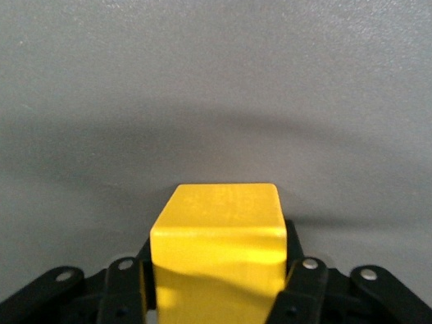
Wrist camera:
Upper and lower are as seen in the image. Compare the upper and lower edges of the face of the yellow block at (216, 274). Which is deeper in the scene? Lower
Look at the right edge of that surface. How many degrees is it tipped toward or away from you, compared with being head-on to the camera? 6° toward
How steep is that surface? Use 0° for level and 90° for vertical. 0°
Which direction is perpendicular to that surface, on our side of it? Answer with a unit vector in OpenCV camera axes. x=-0.10, y=0.26, z=-0.96
